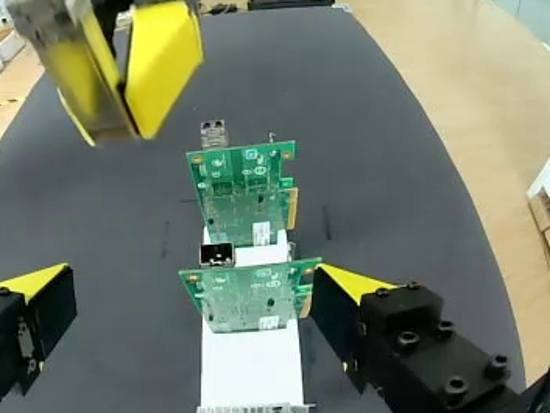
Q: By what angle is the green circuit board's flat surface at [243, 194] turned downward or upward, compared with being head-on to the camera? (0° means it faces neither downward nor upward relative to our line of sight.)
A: 52° down
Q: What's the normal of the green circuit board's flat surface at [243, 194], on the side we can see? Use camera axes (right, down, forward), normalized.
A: [0.14, 0.81, -0.57]
